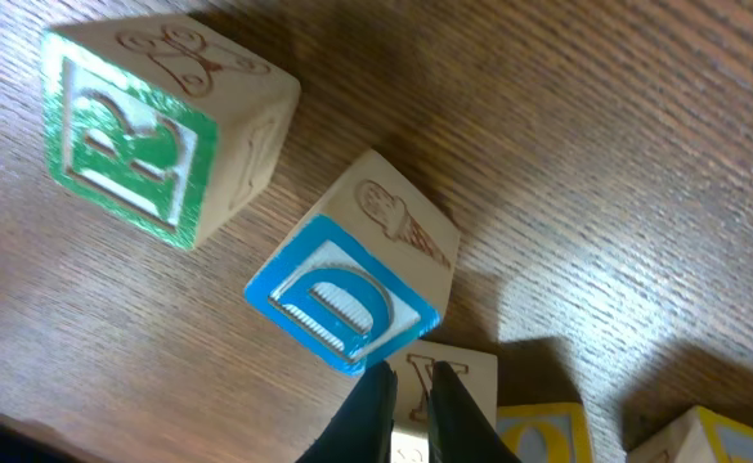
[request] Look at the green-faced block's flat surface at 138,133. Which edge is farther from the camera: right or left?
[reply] Left
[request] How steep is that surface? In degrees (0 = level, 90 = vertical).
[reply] 0 deg
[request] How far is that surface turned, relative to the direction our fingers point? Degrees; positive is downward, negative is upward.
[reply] 6
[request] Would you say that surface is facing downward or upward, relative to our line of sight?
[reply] Down
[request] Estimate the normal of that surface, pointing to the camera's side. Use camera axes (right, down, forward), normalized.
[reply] [-0.26, 0.50, -0.82]
